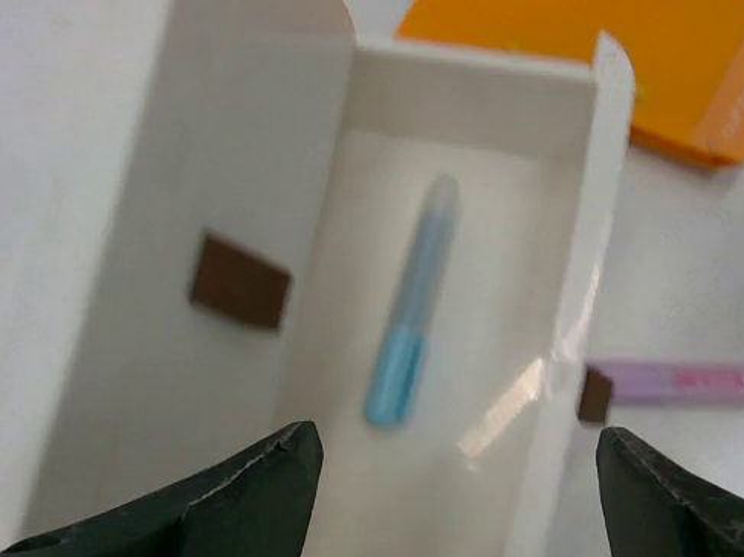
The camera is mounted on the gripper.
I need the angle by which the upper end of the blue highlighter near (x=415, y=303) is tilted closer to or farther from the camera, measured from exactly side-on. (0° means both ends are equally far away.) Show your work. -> Ends: upper (x=447, y=175); lower (x=383, y=427)
Axis, lower to upper (right, down, forward): (0.26, -0.94, 0.24)
Result: 13° farther from the camera
